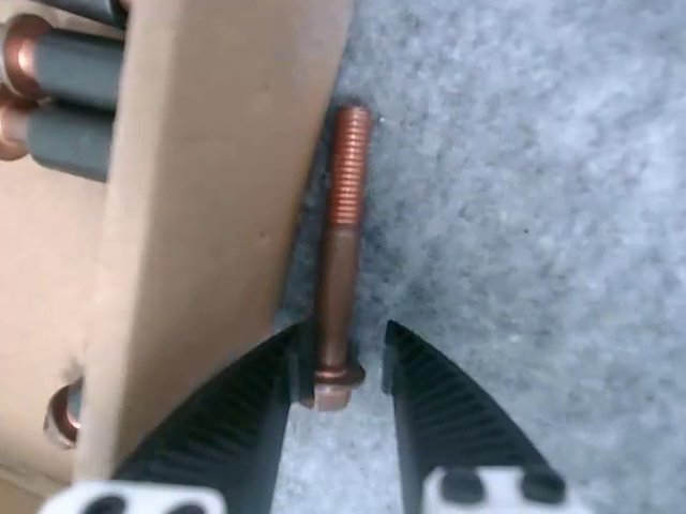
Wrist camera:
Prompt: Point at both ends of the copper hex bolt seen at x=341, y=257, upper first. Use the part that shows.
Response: x=353, y=105 and x=329, y=410

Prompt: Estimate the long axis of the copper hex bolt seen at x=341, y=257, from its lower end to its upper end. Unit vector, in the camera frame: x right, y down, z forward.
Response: x=0.08, y=-0.99, z=-0.11

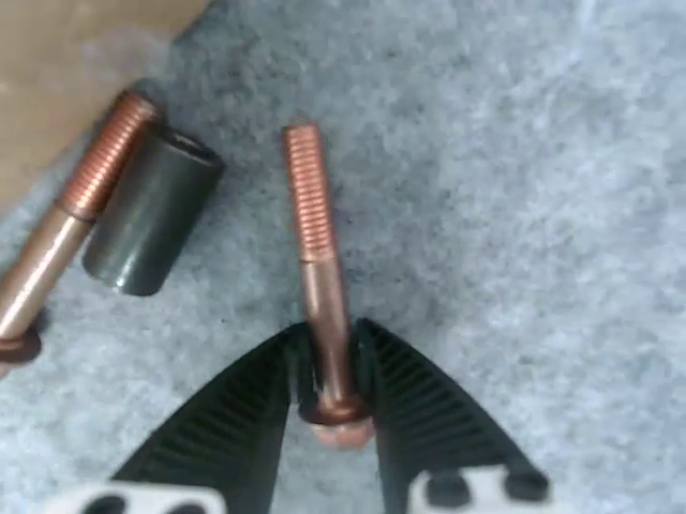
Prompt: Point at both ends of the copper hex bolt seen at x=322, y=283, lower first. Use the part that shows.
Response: x=347, y=447 and x=298, y=125

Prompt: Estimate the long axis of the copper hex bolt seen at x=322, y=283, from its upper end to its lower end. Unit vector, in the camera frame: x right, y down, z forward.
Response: x=0.14, y=0.98, z=0.17

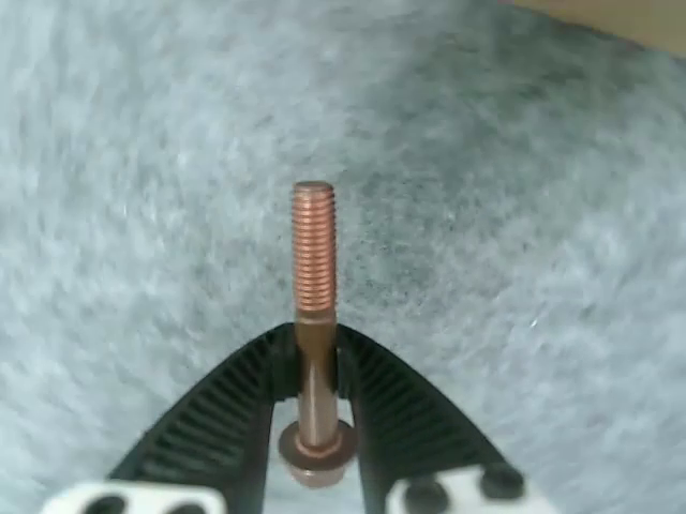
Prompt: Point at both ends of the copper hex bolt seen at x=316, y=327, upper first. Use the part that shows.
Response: x=312, y=182 and x=320, y=486

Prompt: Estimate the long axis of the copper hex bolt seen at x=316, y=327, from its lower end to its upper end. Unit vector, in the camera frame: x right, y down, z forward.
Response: x=-0.01, y=-0.96, z=-0.27

